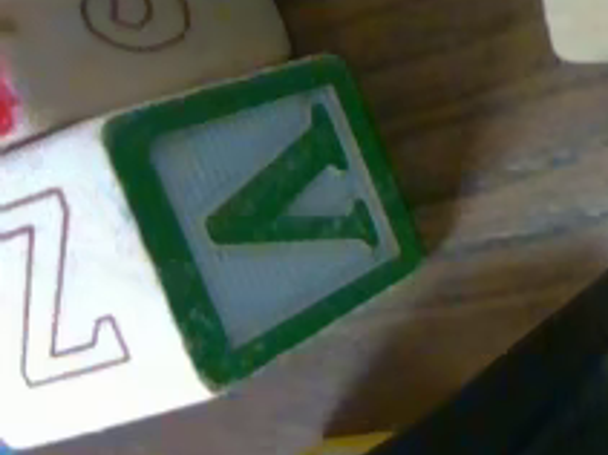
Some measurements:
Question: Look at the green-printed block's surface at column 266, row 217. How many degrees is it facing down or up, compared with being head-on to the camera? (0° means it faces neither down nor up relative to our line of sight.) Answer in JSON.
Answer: {"direction": "up", "degrees": 14}

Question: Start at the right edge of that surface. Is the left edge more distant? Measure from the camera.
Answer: no

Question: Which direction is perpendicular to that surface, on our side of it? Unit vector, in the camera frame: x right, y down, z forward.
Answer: (0.60, -0.19, -0.78)

